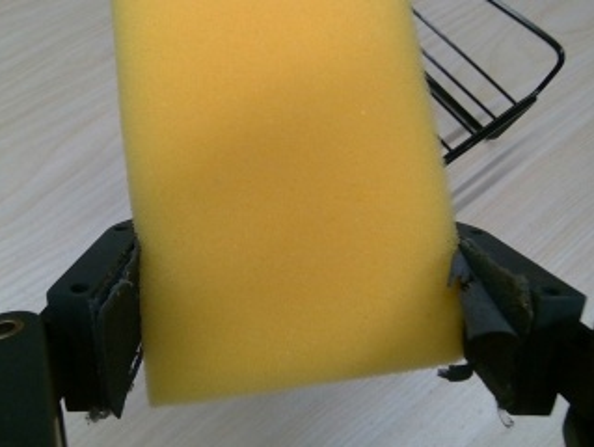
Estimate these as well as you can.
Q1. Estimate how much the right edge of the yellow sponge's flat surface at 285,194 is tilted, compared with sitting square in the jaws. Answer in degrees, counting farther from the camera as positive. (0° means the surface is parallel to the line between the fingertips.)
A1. -1

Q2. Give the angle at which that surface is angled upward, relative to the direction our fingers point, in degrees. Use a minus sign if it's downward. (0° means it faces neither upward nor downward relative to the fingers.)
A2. 22

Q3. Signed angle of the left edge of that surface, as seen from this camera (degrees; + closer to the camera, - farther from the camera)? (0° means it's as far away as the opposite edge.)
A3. 3

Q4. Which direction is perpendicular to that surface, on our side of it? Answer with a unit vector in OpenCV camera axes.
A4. x=0.08, y=-0.07, z=-0.99

